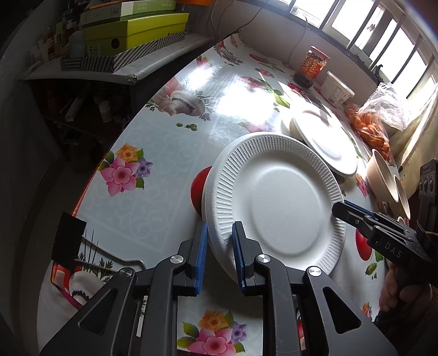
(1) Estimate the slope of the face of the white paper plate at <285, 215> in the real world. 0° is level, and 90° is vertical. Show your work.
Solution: Normal (right, down, forward): (0.28, -0.42, -0.86)
Up: (0.25, -0.49, -0.83)
Result: 4 degrees
